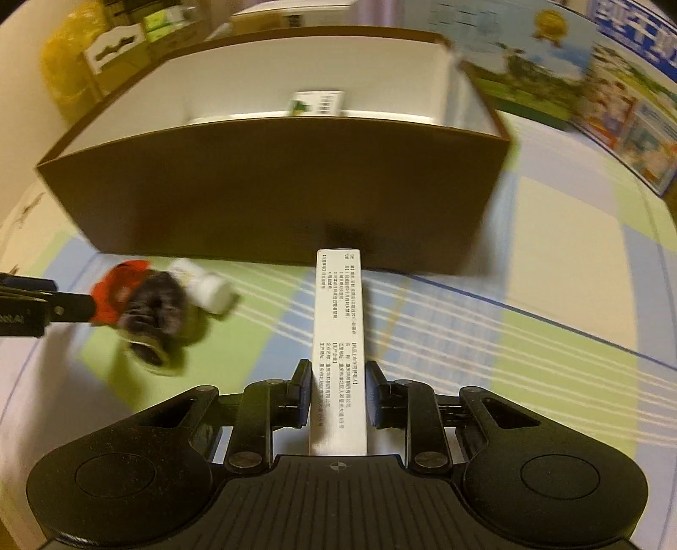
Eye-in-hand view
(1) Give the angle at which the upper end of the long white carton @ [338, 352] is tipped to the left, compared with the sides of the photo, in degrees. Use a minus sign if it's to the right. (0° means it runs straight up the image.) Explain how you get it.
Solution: Ends: upper [334, 249]; lower [341, 455]
Result: 2
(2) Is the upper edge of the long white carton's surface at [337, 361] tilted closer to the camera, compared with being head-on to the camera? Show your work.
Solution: Normal (right, down, forward): (-0.02, -0.58, -0.81)
Result: no
